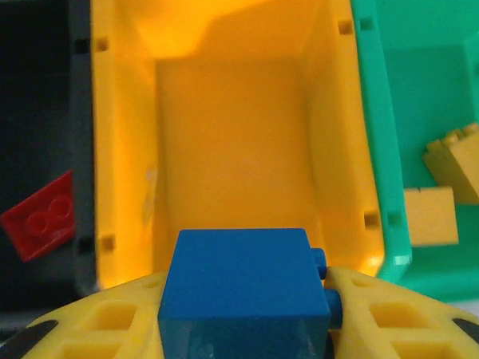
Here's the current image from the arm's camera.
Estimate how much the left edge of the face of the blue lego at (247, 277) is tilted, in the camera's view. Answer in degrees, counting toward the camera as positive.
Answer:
1
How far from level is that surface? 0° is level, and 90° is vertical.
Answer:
62 degrees
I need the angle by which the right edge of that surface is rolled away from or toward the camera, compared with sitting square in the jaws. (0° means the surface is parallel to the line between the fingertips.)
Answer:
2 degrees away
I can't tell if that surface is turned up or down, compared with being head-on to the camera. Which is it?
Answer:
up
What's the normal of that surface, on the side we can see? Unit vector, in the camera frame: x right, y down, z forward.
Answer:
x=0.00, y=-0.91, z=-0.42
